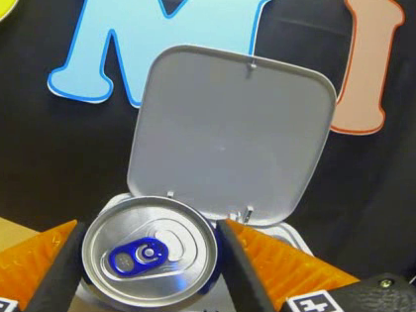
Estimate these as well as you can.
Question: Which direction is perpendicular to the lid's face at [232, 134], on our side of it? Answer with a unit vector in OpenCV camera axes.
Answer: x=0.02, y=0.40, z=-0.92

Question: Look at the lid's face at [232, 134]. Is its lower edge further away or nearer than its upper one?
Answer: further away

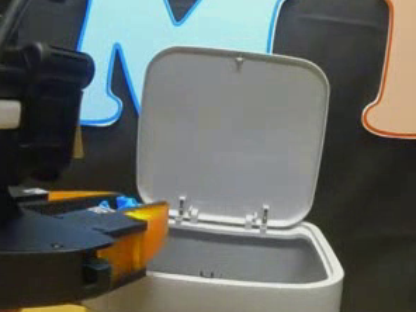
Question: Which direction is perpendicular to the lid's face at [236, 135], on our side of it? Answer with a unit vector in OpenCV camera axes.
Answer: x=-0.06, y=0.24, z=-0.97

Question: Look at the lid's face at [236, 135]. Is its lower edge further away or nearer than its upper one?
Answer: further away

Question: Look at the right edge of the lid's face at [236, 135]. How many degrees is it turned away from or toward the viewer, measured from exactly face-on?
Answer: 0 deg

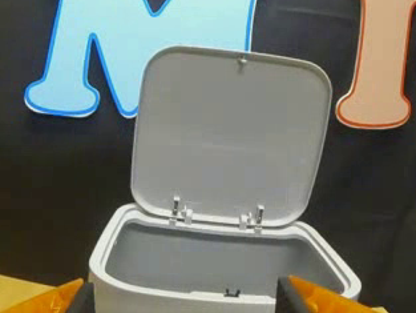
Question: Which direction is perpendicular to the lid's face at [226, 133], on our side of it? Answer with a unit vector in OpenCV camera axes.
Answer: x=0.05, y=0.32, z=-0.95

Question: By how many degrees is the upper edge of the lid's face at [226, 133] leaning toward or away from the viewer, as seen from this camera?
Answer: 15 deg toward the viewer

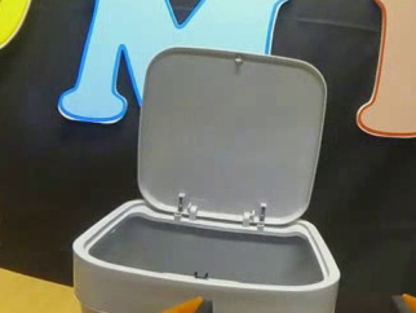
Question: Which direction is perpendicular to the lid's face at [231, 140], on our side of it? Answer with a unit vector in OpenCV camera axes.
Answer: x=-0.10, y=0.26, z=-0.96

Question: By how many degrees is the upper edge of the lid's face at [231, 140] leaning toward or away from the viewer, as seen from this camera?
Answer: 12 deg toward the viewer

